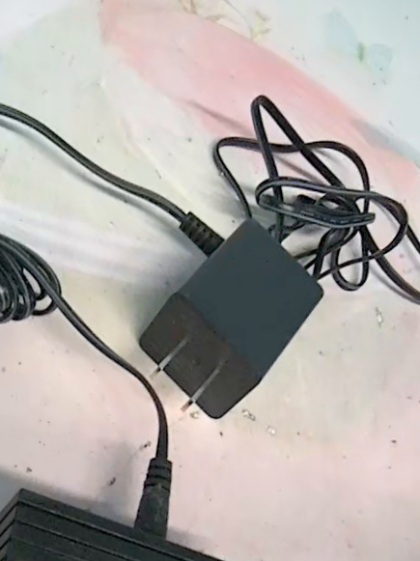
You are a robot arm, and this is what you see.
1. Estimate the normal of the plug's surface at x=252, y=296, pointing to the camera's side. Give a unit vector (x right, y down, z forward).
[0.51, -0.58, -0.63]
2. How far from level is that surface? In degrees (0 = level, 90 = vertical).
1°.
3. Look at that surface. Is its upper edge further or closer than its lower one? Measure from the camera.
Further.
